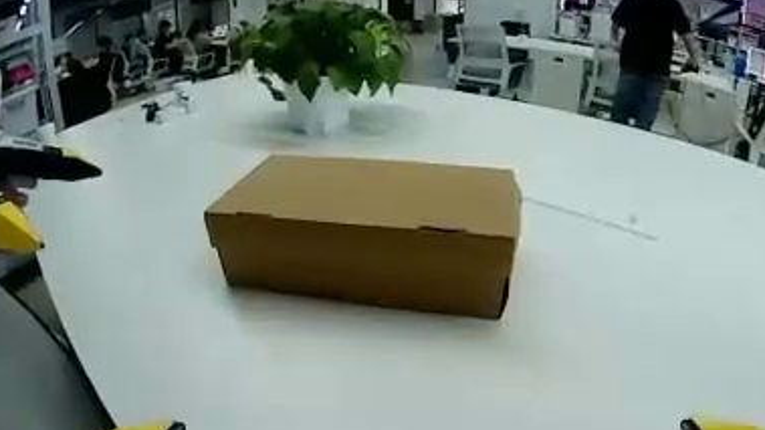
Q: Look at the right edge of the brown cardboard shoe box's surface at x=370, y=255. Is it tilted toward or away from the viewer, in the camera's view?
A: Toward
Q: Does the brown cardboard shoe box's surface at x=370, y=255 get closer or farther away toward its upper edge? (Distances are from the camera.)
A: Closer
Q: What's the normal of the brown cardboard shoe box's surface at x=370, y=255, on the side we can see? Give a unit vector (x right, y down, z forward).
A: [-0.25, 0.49, -0.84]
